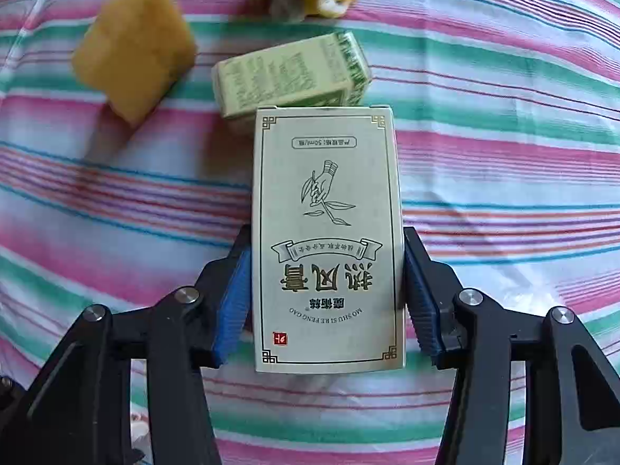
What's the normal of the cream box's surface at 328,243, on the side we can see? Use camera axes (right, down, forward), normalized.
(-0.05, -0.04, -1.00)
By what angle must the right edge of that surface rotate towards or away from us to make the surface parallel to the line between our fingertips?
0°
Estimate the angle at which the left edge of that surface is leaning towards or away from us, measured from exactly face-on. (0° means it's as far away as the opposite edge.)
0°
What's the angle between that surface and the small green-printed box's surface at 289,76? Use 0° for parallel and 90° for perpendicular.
4°
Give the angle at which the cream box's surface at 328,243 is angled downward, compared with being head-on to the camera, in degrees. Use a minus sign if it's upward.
0
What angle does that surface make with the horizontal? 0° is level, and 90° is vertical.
3°
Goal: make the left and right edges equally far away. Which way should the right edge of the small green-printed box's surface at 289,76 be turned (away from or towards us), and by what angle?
turn it away from us by 3°
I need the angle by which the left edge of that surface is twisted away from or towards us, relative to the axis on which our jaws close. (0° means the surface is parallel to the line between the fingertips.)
towards by 3°
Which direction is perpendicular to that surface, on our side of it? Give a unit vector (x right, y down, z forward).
(0.01, 0.01, -1.00)
